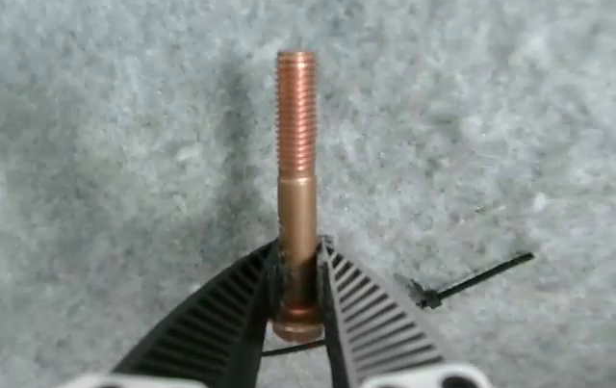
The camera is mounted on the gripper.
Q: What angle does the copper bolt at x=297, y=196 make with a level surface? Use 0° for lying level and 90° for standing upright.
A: 1°.
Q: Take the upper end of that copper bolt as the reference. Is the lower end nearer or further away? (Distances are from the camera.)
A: Further away.
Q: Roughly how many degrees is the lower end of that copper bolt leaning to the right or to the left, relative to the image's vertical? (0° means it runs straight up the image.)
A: 0°.
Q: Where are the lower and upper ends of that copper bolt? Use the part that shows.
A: x=298, y=342 and x=296, y=51
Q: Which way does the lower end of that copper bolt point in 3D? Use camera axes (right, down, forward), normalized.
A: (0.00, 0.93, 0.36)
